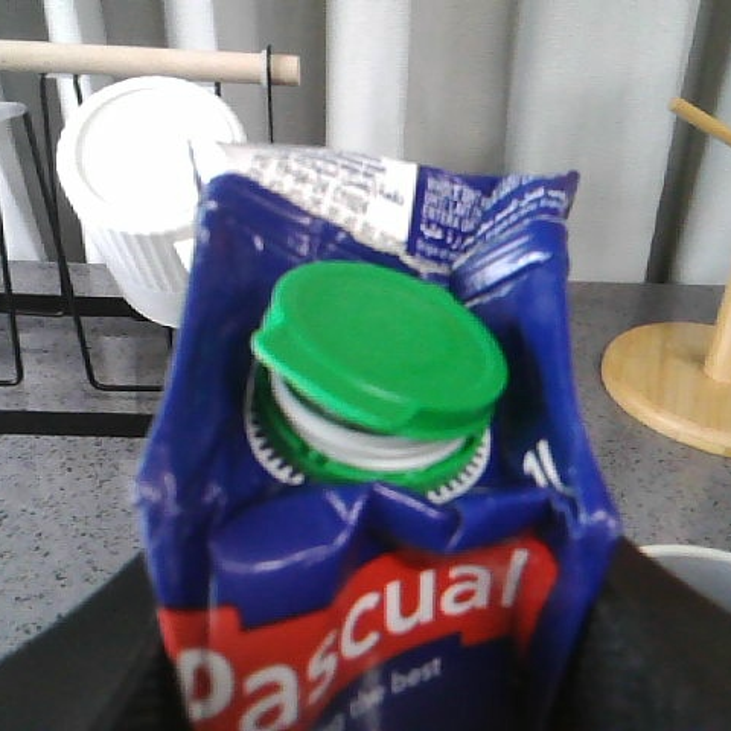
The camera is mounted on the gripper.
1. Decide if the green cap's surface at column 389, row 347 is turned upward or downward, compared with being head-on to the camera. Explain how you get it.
Normal (right, down, forward): [0.30, -0.74, -0.60]
Result: up
